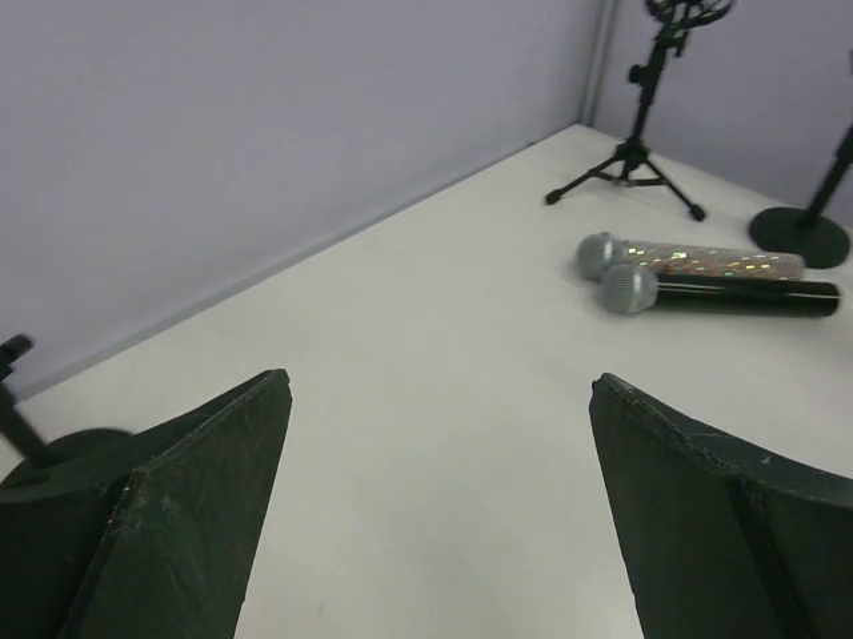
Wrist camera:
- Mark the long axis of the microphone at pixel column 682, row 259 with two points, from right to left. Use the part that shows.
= column 804, row 271 and column 577, row 249
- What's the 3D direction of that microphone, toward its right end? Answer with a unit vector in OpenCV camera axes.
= x=0.99, y=0.10, z=-0.04
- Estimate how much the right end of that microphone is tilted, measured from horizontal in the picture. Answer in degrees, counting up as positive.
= -6
